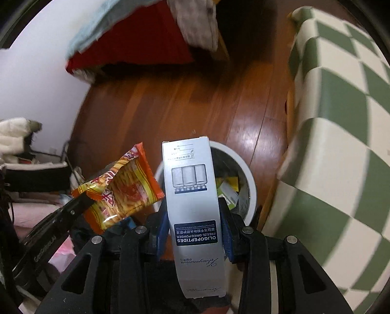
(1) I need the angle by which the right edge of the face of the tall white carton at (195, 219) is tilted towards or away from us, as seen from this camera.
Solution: 4° towards us.
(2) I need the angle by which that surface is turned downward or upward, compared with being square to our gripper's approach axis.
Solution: 27° upward.
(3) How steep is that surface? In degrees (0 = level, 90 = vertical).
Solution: 20°.
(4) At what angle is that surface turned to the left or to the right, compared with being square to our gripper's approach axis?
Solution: 5° to the left.
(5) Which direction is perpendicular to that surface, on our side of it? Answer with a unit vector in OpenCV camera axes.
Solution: (-0.07, -0.24, -0.97)
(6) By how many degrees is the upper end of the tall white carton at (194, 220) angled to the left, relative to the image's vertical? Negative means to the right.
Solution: 7
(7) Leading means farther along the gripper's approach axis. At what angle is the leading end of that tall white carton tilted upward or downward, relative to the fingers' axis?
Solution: 63° upward.
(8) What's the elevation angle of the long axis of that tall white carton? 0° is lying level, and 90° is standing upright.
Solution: 1°.
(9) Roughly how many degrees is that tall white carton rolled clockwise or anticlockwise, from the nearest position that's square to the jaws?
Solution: 8° anticlockwise.
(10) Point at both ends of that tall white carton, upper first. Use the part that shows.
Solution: (185, 138) and (205, 299)
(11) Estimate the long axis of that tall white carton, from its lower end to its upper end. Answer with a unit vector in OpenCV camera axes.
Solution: (-0.12, -0.96, 0.25)
